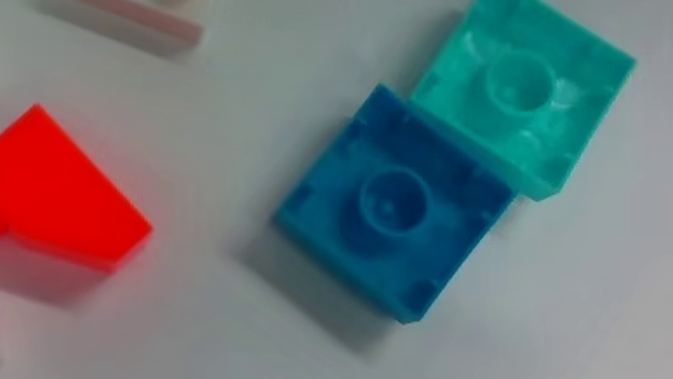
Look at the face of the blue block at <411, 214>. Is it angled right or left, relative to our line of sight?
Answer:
Right
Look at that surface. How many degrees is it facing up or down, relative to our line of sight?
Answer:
Up by 14°
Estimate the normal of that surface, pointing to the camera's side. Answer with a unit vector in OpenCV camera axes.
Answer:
x=0.17, y=-0.26, z=-0.95
